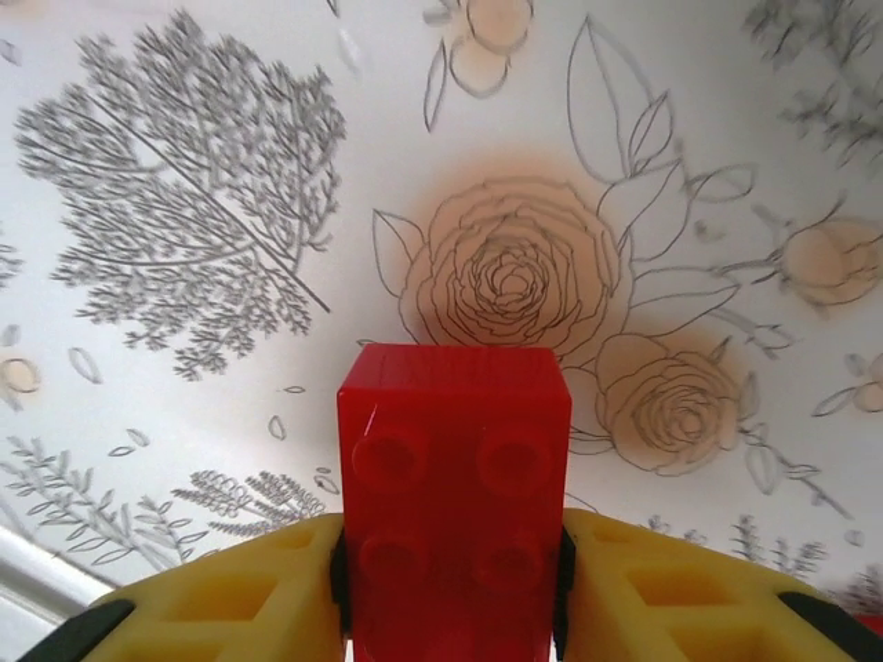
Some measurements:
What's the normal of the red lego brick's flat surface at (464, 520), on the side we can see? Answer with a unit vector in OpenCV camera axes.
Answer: [-0.03, 0.21, -0.98]
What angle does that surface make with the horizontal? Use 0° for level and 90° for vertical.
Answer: 6 degrees
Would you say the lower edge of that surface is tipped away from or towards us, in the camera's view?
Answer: away from us
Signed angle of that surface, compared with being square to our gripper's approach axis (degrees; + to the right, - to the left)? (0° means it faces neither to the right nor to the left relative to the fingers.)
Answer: -1
